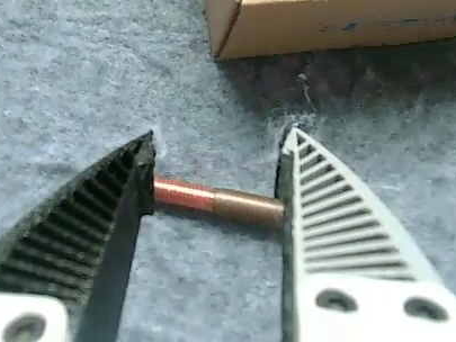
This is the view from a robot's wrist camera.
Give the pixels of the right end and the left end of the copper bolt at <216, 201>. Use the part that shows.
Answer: <282, 214> and <152, 188>
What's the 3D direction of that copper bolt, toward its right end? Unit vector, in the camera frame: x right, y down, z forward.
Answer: [0.98, 0.18, 0.07]
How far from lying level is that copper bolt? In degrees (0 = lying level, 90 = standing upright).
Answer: 4°.
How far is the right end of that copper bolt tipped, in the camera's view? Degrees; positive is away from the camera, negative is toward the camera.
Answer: 4
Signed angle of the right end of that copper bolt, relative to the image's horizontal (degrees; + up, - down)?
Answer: -11
